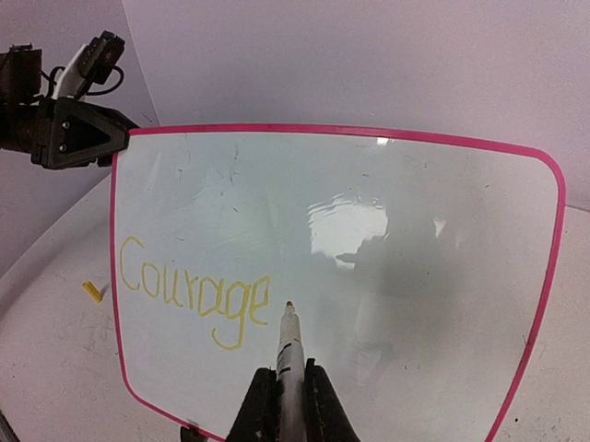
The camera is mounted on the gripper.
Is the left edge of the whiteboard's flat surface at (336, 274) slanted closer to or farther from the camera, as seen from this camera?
Farther

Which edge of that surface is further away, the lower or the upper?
Lower

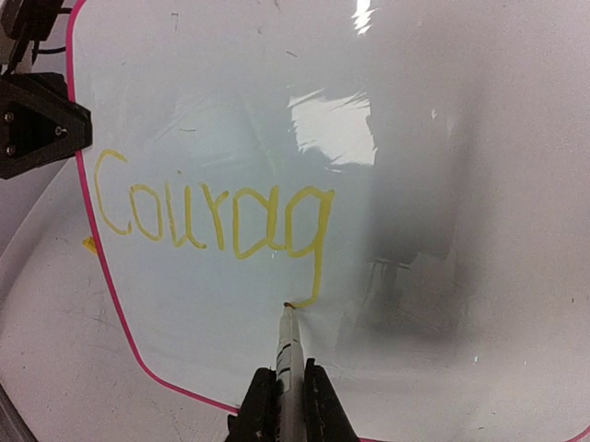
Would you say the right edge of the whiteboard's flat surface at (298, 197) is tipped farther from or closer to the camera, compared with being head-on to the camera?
Closer

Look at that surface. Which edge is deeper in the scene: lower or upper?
Lower

